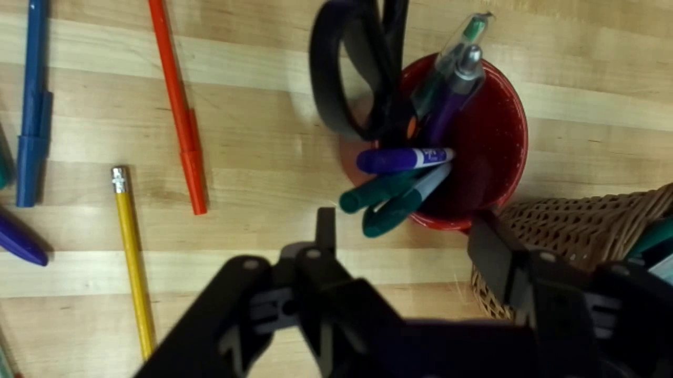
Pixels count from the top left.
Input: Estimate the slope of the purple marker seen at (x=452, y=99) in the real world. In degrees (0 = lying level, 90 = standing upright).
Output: 66°
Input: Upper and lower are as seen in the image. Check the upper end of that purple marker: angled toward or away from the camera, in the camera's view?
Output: toward the camera
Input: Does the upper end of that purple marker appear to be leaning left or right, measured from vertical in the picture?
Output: right
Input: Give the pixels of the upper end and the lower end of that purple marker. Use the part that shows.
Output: (x=484, y=49) and (x=423, y=144)
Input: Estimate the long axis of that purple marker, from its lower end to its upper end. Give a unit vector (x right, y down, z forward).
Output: x=0.00, y=-0.23, z=-0.97
